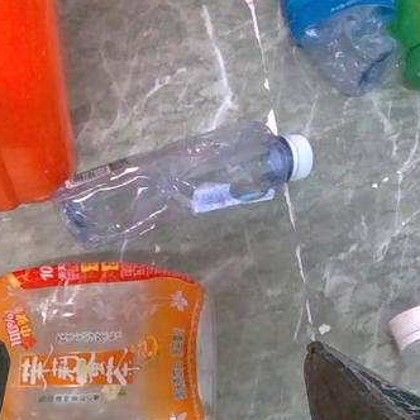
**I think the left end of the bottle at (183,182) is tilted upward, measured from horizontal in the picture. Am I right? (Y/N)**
N

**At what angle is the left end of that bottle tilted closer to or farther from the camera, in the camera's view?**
closer by 10°

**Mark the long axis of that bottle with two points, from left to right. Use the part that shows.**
(58,220) and (310,144)

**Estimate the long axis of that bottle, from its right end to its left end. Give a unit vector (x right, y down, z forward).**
x=-0.94, y=0.29, z=-0.19

